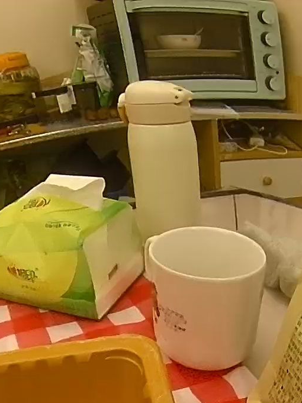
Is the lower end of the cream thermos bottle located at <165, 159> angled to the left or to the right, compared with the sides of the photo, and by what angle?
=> 8° right.
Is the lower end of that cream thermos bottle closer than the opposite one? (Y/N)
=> N
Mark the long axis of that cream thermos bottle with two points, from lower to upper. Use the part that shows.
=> <174, 240> and <152, 80>
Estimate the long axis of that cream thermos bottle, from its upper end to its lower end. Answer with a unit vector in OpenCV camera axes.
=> x=0.09, y=0.96, z=0.26
